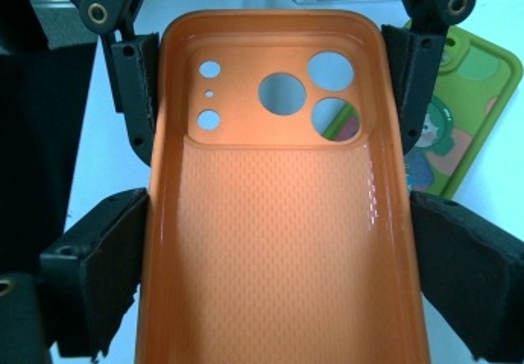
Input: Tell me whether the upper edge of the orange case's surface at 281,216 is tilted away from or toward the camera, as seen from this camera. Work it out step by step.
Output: Normal (right, down, forward): x=0.04, y=-0.28, z=-0.96
Result: Away from the camera
